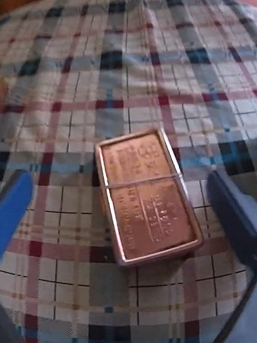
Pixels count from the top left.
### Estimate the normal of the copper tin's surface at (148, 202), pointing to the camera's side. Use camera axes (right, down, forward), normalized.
[-0.09, -0.44, -0.89]

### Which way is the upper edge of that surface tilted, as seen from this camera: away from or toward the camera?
away

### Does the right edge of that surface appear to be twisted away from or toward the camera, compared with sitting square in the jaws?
toward

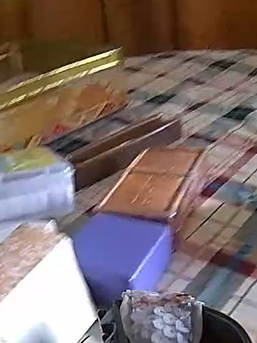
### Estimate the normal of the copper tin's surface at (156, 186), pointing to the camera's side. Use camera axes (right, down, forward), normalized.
[-0.17, -0.88, -0.45]

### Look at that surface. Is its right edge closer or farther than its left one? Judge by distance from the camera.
closer

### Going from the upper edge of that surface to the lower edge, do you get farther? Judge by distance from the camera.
no

